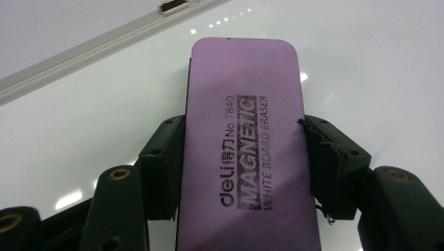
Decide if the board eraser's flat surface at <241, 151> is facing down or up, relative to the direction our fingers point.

Up.

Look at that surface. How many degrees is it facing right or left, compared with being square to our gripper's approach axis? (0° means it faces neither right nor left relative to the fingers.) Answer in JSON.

{"direction": "right", "degrees": 2}

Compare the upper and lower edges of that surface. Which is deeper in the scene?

The upper edge.

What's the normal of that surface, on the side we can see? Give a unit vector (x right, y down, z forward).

[0.03, -0.36, -0.93]

